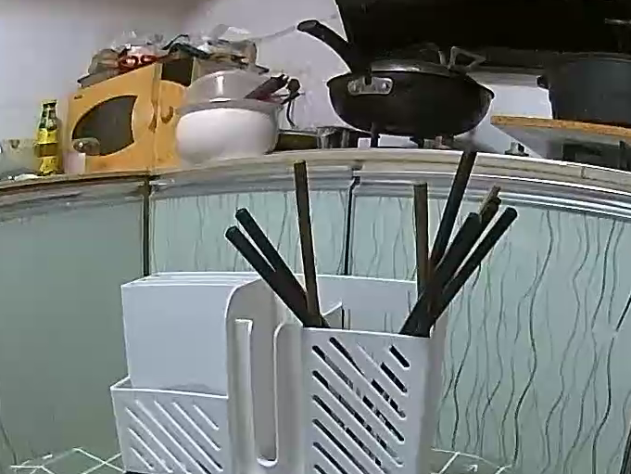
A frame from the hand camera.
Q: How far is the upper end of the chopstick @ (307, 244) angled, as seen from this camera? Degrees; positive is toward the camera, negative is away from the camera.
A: 24
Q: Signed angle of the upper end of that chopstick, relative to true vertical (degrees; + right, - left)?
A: -8
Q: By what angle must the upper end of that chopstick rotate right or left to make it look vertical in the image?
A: turn it 6° right
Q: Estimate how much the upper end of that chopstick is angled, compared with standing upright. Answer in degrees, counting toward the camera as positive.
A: 19
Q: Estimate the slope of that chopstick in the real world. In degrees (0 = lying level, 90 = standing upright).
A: 70°
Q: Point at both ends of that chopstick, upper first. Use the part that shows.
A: (299, 161) and (315, 327)
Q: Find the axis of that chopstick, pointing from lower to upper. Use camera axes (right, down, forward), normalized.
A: x=-0.10, y=-0.92, z=-0.38
